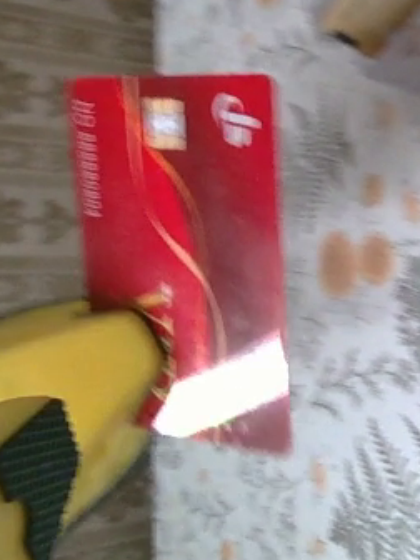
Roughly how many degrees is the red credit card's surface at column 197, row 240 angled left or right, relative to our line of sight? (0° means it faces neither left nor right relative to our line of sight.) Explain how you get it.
Normal (right, down, forward): [-0.56, 0.28, -0.78]
Result: left by 37 deg
